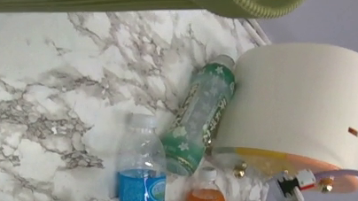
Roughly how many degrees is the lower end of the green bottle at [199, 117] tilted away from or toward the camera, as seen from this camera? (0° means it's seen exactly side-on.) 29° toward the camera
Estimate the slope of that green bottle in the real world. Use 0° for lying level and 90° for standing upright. 1°
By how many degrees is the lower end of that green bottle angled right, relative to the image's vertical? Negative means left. -25
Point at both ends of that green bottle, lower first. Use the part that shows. [173, 173] and [227, 56]
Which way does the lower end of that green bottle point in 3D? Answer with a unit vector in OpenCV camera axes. (-0.39, 0.78, -0.49)
